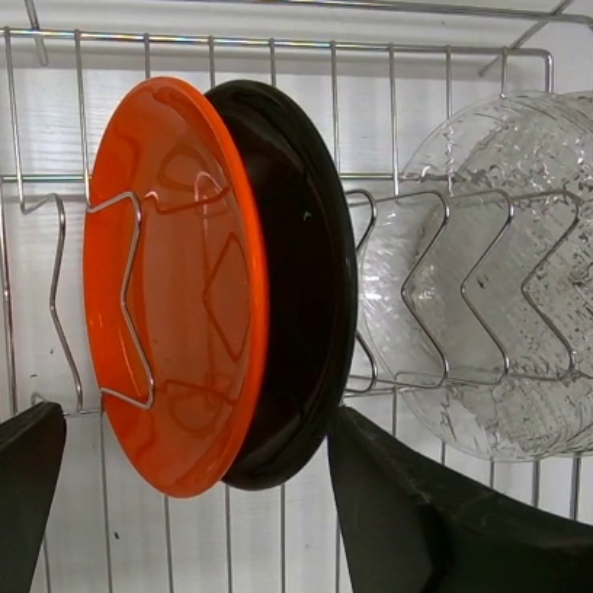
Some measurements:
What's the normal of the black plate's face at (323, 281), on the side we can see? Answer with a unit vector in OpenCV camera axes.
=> x=-0.68, y=0.04, z=-0.73
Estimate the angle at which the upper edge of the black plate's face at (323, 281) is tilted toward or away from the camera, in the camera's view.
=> 1 degree toward
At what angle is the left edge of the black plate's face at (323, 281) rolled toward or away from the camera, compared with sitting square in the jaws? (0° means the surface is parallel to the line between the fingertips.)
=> 51 degrees away
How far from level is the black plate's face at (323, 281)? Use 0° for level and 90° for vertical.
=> 61 degrees
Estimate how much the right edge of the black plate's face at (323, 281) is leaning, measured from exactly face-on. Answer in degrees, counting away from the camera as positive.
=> -41
